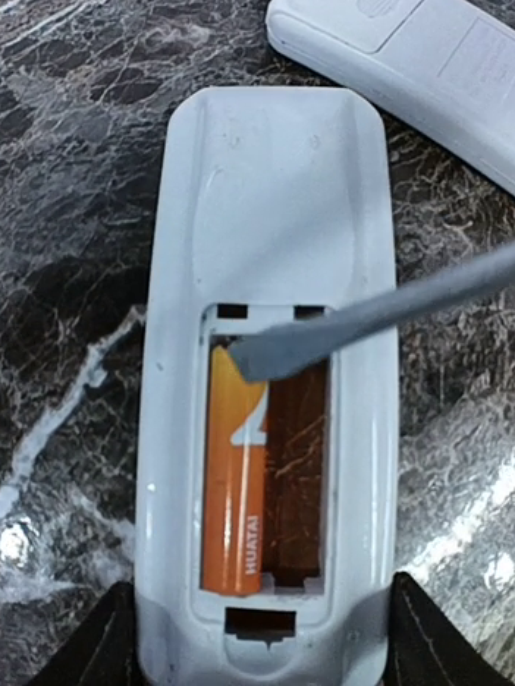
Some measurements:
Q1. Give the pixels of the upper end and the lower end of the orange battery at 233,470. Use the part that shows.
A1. 237,346 and 230,594

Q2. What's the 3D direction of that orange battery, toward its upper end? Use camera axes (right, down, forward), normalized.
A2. x=0.03, y=-0.98, z=0.19

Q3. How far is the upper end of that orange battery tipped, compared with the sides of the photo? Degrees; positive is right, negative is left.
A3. 2

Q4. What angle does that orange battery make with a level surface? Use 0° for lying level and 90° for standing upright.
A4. 2°

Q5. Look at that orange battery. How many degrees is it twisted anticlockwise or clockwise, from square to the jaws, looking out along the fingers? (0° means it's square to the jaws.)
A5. 3° clockwise

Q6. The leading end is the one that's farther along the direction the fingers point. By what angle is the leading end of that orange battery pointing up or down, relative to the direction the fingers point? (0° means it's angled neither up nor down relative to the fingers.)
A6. 54° up

